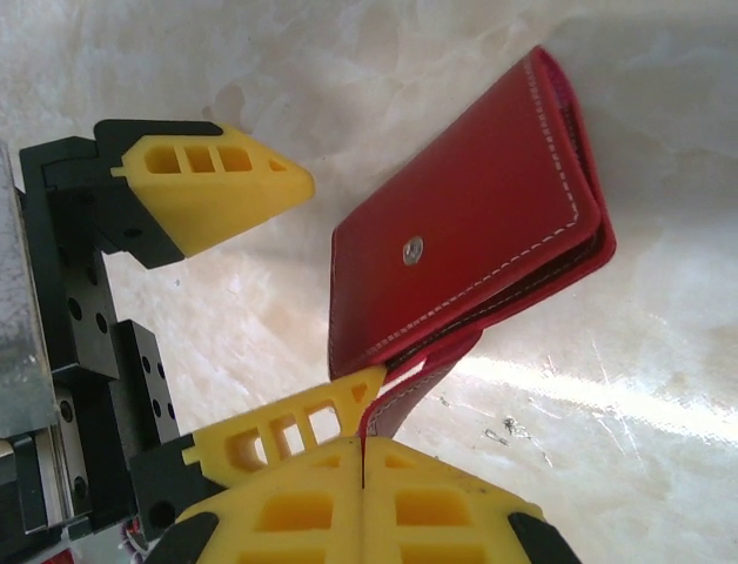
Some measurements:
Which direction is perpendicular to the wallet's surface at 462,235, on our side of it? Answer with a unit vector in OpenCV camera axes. x=-0.81, y=-0.32, z=-0.49
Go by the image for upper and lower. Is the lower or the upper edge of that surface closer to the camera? the lower edge
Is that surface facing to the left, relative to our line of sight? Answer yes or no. yes
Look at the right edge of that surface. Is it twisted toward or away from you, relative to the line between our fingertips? toward me
